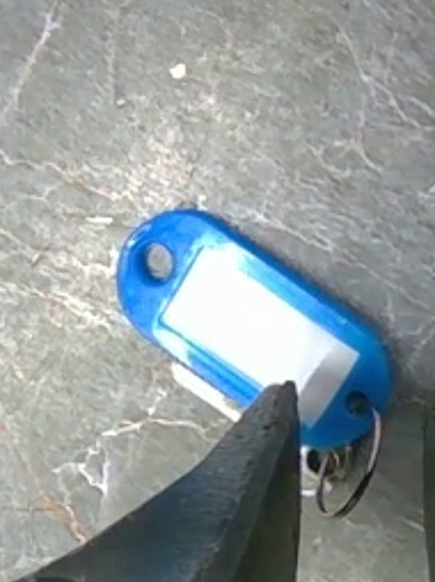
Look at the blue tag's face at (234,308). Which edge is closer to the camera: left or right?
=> the right edge
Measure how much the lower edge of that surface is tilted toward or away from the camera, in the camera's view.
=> away from the camera by 4°
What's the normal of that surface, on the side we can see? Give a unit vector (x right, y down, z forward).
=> [-0.39, 0.04, -0.92]
